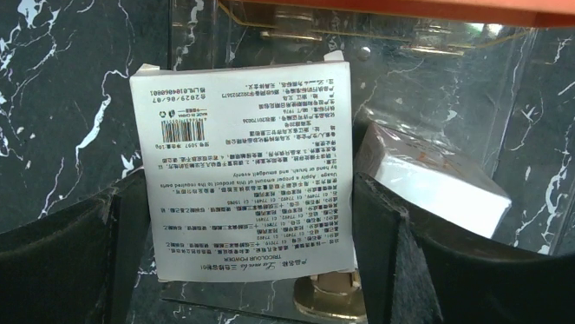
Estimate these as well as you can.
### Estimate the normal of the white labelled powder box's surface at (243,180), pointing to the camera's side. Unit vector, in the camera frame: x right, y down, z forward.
[0.09, 0.27, -0.96]

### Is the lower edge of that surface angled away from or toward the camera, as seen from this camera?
Away

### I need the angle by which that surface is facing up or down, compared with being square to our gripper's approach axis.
Up by 38°

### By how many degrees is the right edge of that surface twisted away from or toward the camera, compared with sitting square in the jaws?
Away by 2°

